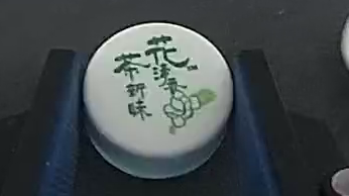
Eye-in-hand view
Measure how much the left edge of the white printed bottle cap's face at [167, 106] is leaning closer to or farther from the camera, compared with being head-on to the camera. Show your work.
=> Normal (right, down, forward): (0.06, -0.46, -0.89)
Result: Closer to the camera by 3°.
